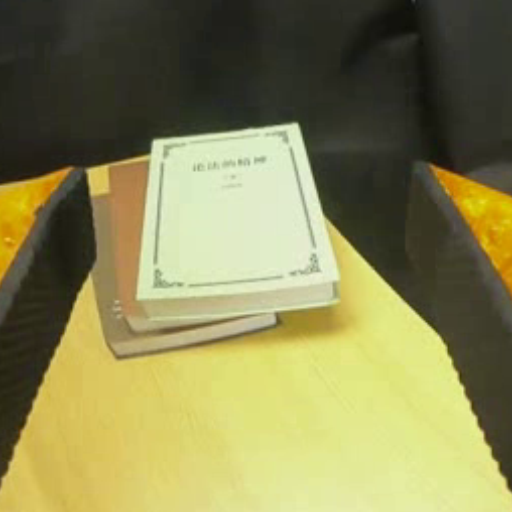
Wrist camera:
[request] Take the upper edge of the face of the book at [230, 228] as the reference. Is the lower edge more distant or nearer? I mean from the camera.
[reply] nearer
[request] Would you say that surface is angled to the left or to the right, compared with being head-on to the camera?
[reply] to the left
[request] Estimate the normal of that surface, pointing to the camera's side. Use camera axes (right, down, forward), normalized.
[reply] [-0.22, -0.64, -0.73]
